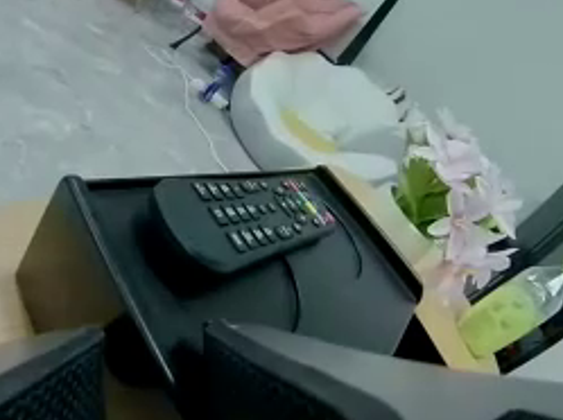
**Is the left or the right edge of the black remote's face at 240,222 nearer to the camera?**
left

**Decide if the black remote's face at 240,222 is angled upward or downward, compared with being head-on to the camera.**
up

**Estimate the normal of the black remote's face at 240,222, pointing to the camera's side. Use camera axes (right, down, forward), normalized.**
x=0.68, y=-0.61, z=-0.41

